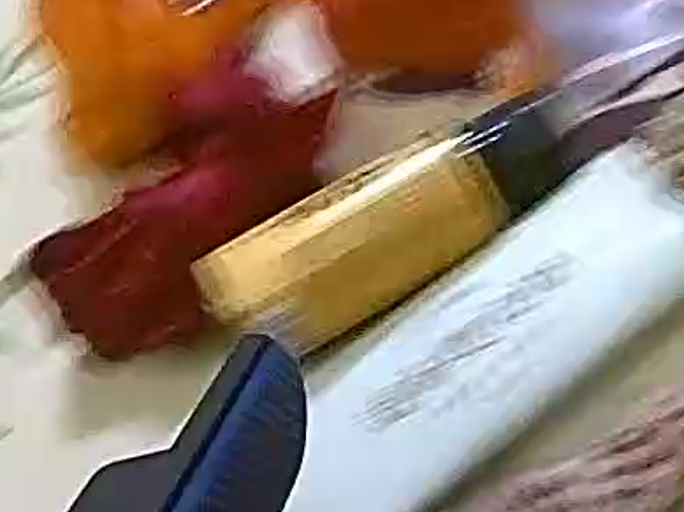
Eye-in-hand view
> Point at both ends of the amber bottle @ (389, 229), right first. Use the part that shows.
(560, 129) and (219, 329)
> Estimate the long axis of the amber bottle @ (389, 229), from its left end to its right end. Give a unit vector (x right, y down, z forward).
x=0.86, y=-0.50, z=0.10
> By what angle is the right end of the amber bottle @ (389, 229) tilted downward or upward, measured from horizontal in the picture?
30 degrees up.
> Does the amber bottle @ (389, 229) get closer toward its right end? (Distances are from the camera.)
No.
